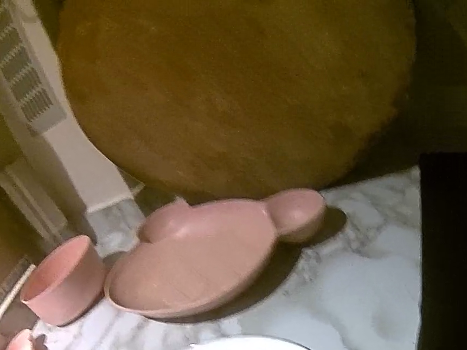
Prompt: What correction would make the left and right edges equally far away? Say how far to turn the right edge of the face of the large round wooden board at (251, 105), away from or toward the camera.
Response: Turn it away from the camera by 18°.

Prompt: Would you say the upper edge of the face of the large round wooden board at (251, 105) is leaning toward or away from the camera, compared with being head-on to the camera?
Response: Toward.

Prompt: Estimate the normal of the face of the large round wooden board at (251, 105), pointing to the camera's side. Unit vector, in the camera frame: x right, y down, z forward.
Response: x=-0.31, y=0.52, z=-0.80

